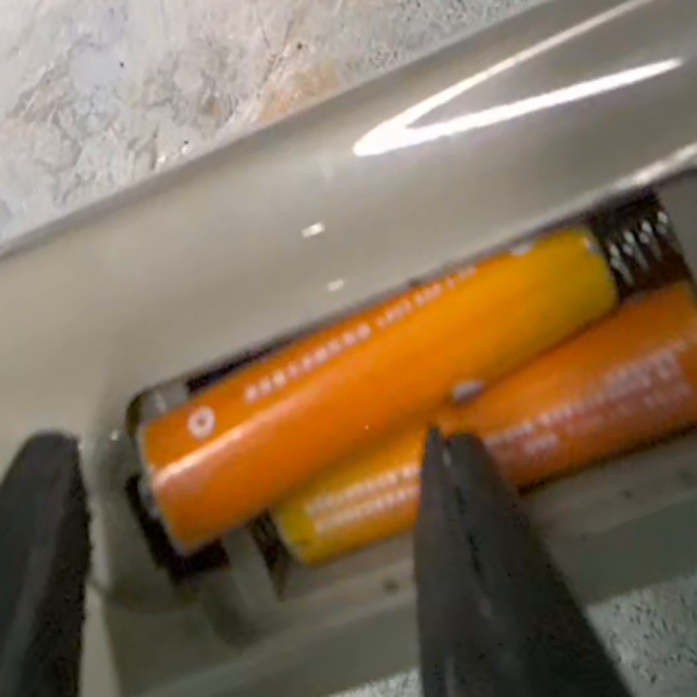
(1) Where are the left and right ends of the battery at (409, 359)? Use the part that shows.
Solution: (147, 492) and (667, 228)
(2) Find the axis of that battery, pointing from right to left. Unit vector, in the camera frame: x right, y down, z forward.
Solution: x=-0.89, y=0.41, z=0.21
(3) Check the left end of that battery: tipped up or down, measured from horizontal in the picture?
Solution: down
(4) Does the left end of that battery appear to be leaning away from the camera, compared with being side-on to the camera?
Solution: yes
